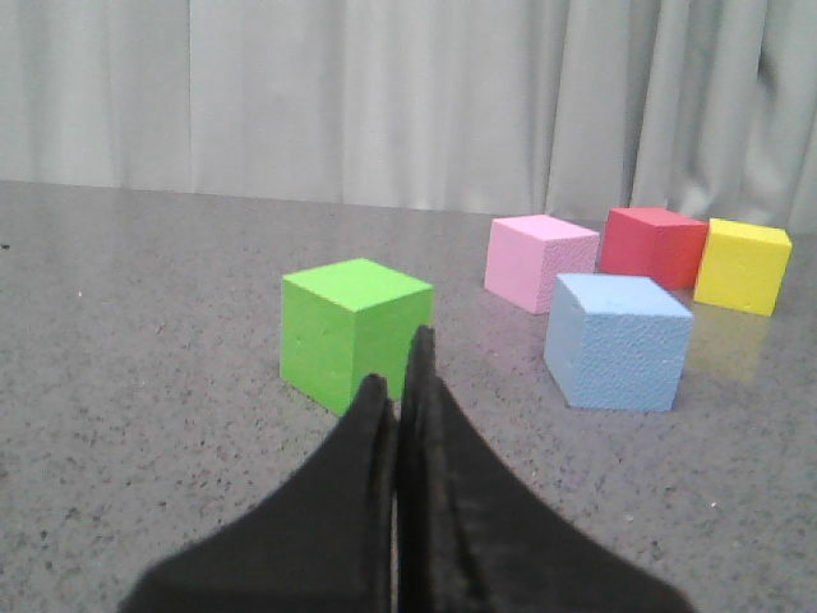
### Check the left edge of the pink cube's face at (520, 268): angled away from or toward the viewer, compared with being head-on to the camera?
Away

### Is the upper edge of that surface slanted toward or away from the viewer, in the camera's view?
Toward

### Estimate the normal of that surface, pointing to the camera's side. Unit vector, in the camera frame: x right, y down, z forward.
(-0.84, 0.15, -0.53)

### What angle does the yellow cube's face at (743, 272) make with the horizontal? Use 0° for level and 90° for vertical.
88 degrees

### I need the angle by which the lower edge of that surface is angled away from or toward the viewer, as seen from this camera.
17 degrees away

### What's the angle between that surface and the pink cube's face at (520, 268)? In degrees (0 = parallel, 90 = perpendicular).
32 degrees

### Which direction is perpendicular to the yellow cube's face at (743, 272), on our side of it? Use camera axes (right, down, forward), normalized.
(-0.42, 0.34, -0.84)

